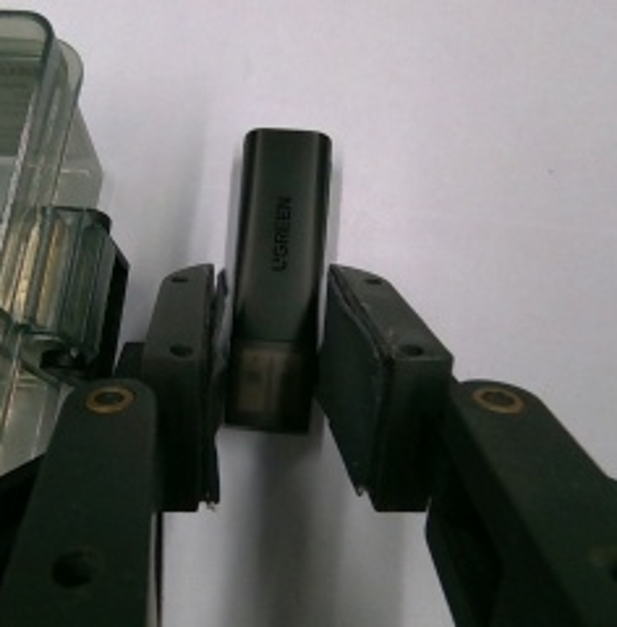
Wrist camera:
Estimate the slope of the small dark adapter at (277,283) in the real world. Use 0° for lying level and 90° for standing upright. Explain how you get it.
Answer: Ends: upper (290,130); lower (265,431)
Axis, lower to upper (right, down, forward): (0.07, -0.97, 0.24)
Up: (0.11, -0.30, -0.95)
Result: 4°
